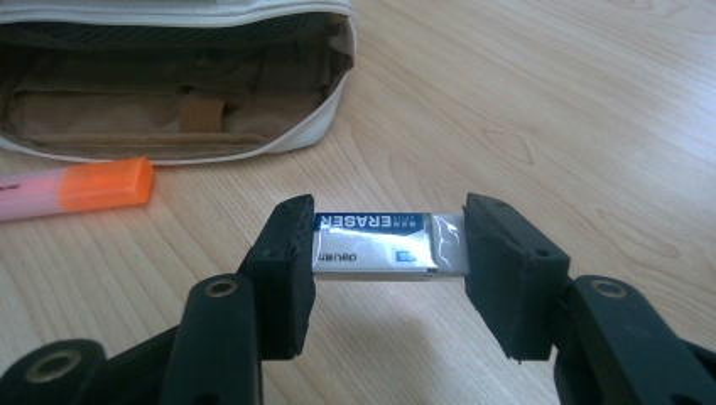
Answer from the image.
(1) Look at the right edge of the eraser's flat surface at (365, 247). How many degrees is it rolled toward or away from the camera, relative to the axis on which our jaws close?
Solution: 4 degrees toward the camera
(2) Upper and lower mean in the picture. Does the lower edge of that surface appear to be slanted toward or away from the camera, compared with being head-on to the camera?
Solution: toward the camera
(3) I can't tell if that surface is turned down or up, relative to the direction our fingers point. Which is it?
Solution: up
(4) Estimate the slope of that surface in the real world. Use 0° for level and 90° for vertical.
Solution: 7 degrees
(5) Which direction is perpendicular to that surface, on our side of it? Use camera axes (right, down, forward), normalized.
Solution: x=-0.06, y=-0.39, z=-0.92
